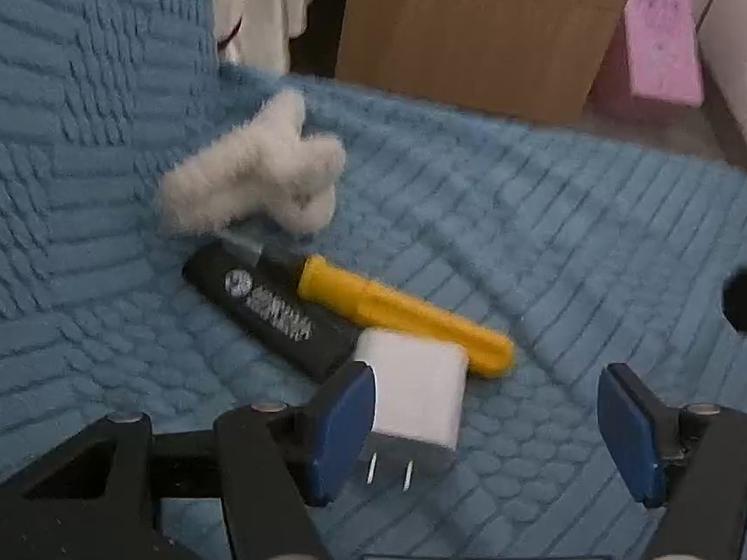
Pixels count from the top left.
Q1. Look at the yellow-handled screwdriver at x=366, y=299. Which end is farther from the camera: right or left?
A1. left

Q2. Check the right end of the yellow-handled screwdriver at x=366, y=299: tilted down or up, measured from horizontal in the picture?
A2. down

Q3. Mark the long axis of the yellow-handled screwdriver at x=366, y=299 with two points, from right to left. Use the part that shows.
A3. x=516, y=355 and x=219, y=238

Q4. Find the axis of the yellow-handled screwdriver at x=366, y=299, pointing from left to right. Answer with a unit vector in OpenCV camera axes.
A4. x=0.90, y=0.35, z=-0.25

